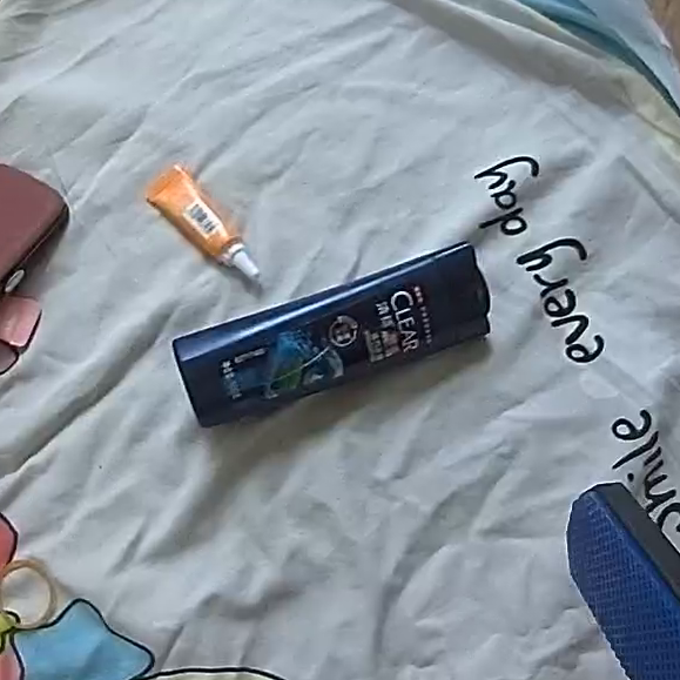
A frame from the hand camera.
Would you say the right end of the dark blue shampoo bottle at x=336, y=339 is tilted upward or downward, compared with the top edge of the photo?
up
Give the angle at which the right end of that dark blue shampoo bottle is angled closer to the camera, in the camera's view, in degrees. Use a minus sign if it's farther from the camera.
-10
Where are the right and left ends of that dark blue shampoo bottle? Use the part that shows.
x=488, y=285 and x=184, y=390
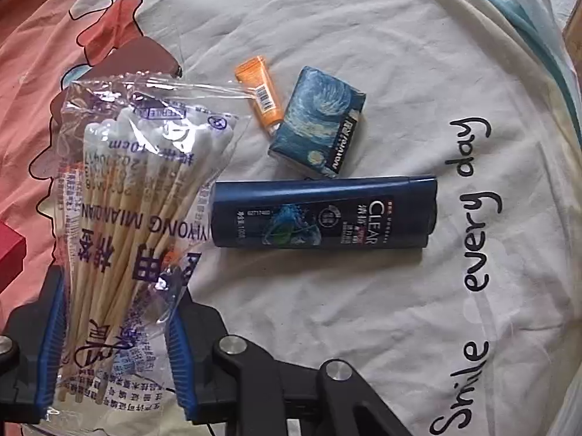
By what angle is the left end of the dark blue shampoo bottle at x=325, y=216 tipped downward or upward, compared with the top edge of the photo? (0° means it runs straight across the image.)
down by 1 degree
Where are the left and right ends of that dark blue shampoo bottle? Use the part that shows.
x=211, y=217 and x=437, y=212
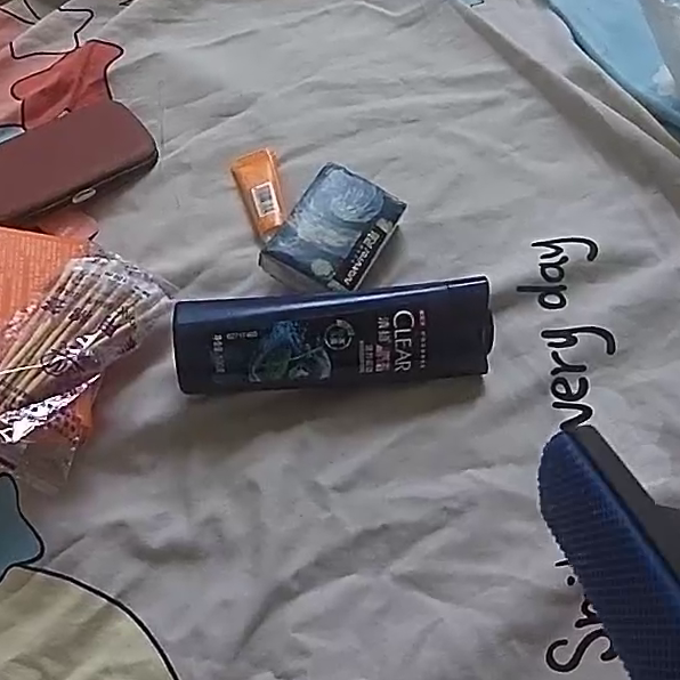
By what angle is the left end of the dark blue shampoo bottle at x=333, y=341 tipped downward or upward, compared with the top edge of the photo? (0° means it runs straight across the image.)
down by 4 degrees
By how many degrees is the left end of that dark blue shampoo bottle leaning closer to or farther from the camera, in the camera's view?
closer by 2 degrees
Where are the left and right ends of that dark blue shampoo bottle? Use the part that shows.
x=173, y=350 and x=493, y=328
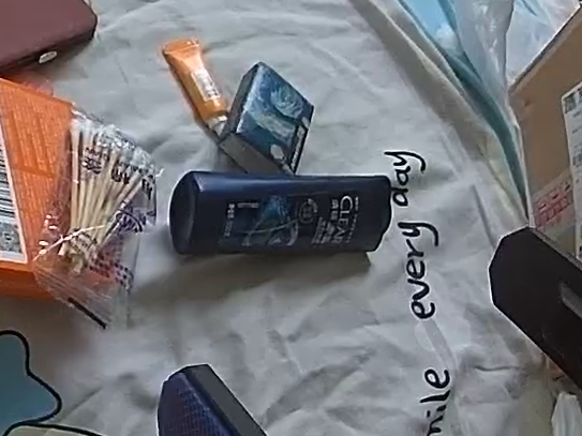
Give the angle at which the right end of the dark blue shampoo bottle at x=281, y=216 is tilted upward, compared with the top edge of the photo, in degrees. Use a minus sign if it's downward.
-1
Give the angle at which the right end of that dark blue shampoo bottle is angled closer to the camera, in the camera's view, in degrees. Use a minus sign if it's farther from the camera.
-34
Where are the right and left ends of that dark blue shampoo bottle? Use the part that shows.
x=394, y=218 and x=167, y=213
